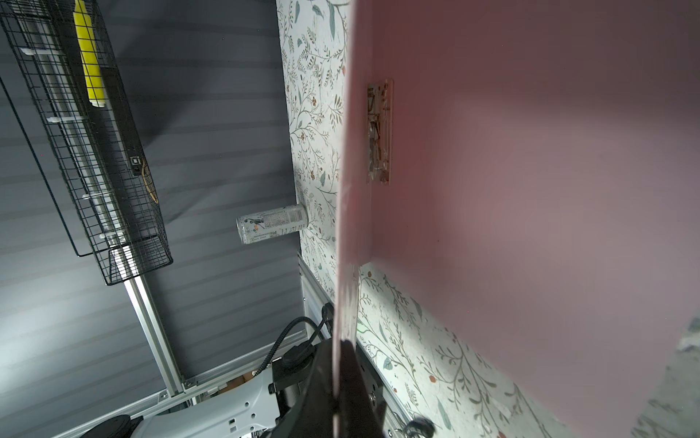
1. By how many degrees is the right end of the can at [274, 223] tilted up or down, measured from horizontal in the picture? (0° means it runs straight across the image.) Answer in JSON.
{"direction": "up", "degrees": 14}
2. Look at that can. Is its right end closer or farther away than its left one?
Farther away.
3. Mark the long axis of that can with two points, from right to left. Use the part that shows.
[307, 215] and [238, 233]
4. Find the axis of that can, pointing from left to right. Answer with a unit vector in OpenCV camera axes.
(0.85, -0.23, 0.47)
